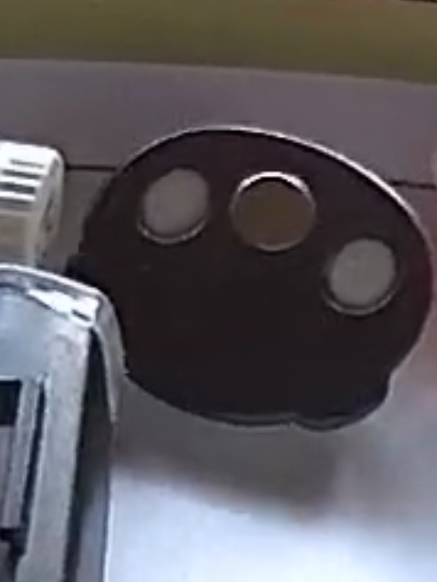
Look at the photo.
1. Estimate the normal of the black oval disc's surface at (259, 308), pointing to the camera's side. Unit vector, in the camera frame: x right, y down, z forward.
(0.00, -0.37, -0.93)
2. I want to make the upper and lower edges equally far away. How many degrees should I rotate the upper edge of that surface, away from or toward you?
turn it 21° toward me
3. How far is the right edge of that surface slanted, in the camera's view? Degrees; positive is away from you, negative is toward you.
2
